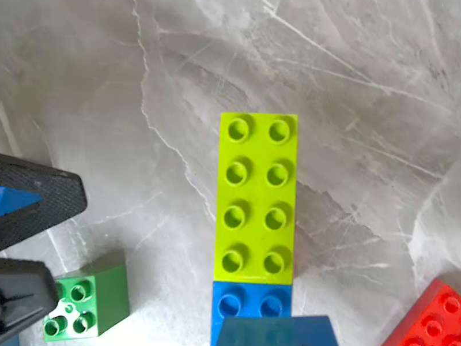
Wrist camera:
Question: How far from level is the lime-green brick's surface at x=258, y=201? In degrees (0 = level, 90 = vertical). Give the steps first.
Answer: Normal (right, down, forward): [-0.14, -0.08, -0.99]
Up: [-0.17, -0.07, -0.98]
Result: 2°.

